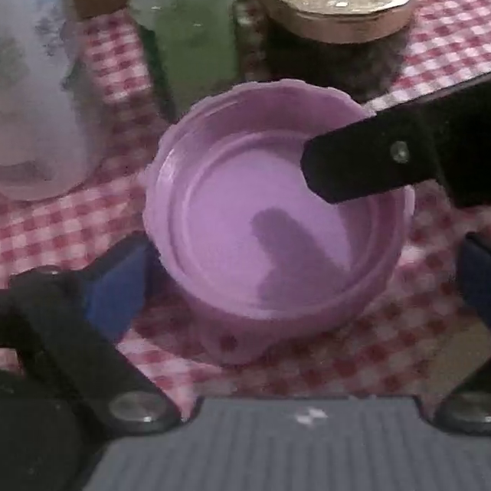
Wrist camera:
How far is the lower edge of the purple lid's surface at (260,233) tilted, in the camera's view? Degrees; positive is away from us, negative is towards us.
-21
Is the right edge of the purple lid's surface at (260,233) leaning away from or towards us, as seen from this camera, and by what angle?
Towards us by 2 degrees.
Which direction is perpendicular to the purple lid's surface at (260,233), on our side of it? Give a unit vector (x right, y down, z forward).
[-0.06, -0.34, -0.94]
